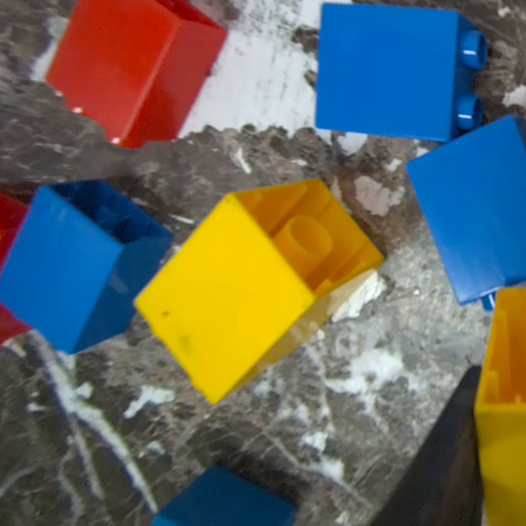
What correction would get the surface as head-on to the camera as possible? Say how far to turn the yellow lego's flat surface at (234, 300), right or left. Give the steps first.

Normal (right, down, forward): (-0.66, 0.22, -0.72)
Result: Turn it right by 45°

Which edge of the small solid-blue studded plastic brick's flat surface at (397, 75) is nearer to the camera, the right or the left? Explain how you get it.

Normal (right, down, forward): (-0.66, 0.24, -0.71)
Result: Right

